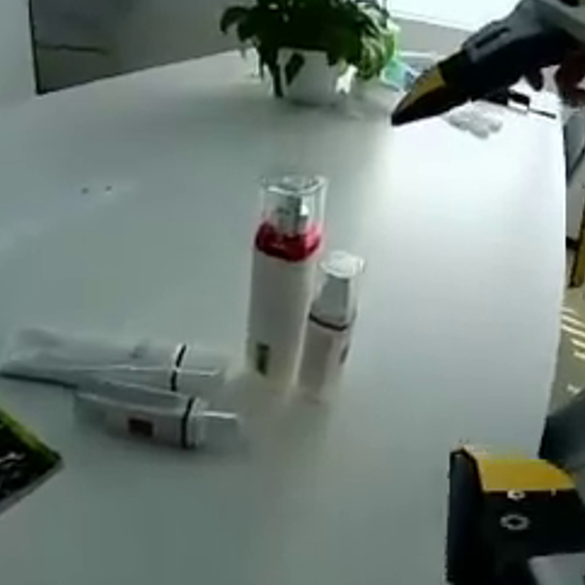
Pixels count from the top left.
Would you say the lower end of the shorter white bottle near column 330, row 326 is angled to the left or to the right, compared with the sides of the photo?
to the left
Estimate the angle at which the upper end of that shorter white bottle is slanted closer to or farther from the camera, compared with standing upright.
farther from the camera by 3°
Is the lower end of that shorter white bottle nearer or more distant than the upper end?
more distant
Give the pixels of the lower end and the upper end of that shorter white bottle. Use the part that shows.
column 312, row 399 and column 345, row 252
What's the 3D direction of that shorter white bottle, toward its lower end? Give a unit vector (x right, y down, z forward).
(-0.12, 0.84, 0.54)
